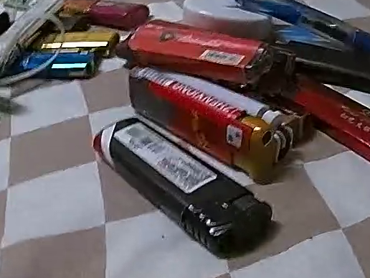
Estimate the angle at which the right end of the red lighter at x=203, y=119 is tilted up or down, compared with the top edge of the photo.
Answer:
Down by 29 deg.
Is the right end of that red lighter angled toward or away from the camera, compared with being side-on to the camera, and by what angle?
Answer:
Toward the camera by 40 deg.
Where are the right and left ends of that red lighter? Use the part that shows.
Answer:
x=279, y=162 and x=126, y=77
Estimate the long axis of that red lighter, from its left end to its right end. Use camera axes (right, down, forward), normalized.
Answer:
(0.67, 0.41, -0.62)
